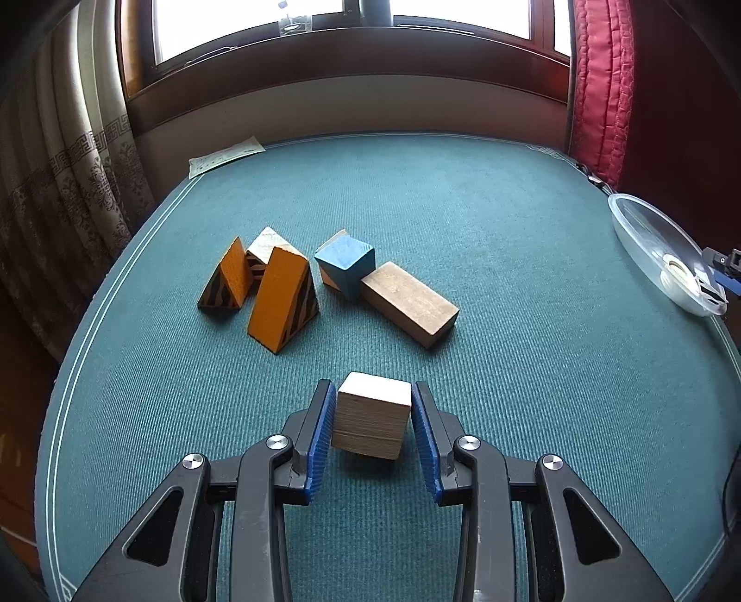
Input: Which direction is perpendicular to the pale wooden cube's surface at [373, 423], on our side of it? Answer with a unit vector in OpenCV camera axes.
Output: (-0.16, 0.15, -0.98)
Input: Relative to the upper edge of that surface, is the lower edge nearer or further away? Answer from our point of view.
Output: further away
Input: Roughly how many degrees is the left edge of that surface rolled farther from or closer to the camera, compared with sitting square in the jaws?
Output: 10° farther from the camera
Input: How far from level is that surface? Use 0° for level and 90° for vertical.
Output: 51°
